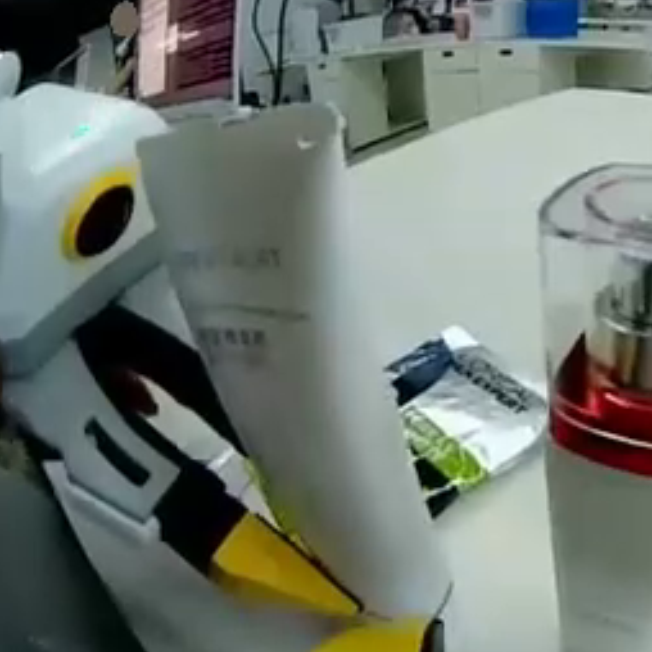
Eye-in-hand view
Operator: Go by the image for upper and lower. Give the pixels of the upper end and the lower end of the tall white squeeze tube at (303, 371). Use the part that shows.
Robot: (235, 107) and (416, 621)
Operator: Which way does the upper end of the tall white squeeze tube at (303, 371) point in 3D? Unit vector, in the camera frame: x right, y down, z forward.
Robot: [-0.28, -0.88, -0.40]
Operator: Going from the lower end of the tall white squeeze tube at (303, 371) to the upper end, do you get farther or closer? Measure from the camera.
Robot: closer
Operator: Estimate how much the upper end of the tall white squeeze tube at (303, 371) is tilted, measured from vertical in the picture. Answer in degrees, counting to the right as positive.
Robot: -19
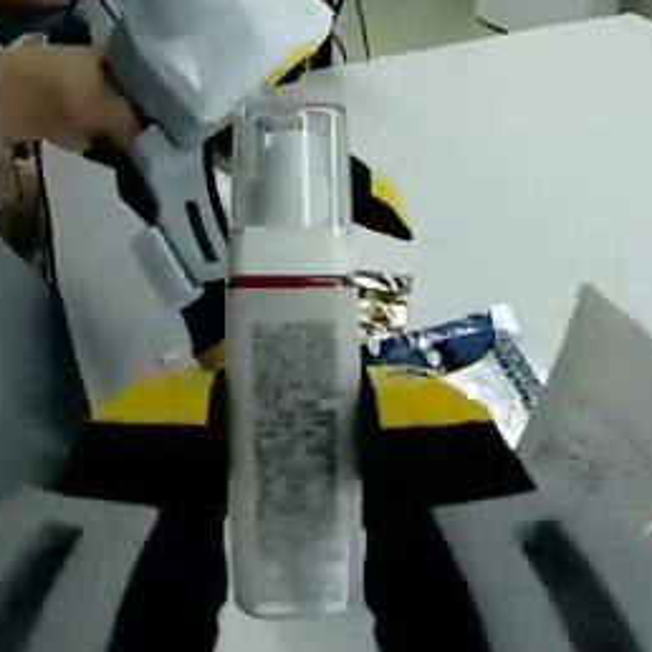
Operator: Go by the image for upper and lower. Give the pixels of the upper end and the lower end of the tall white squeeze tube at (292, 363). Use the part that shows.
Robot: (290, 104) and (295, 615)
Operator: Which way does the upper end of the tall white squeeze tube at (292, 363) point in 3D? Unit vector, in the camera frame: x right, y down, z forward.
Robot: [-0.02, -1.00, -0.01]
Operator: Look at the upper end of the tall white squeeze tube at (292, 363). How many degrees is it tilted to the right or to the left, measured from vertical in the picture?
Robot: left by 1 degree
